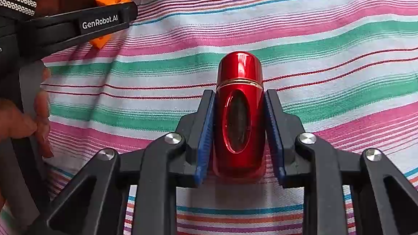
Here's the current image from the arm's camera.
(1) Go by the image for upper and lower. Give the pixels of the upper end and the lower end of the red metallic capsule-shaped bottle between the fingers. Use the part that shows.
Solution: <240, 51> and <238, 179>
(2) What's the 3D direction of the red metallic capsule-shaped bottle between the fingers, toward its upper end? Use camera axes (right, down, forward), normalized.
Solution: (0.07, -0.98, 0.18)
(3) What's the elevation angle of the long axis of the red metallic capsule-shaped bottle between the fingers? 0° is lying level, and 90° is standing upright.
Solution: 10°
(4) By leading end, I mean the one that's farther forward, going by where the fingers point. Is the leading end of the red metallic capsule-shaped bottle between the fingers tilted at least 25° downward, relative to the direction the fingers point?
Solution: nope
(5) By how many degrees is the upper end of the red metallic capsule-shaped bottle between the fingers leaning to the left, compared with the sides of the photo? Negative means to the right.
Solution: -1
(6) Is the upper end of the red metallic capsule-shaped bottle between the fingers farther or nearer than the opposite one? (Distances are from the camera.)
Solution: farther
